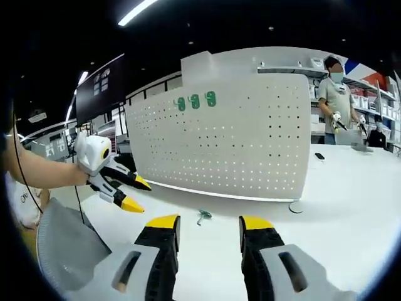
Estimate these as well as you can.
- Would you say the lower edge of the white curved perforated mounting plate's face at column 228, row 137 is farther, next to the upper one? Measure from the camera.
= yes
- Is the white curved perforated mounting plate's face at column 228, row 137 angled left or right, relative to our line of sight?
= left
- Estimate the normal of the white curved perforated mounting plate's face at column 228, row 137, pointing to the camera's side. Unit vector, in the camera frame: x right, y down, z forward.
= x=-0.45, y=0.28, z=-0.85
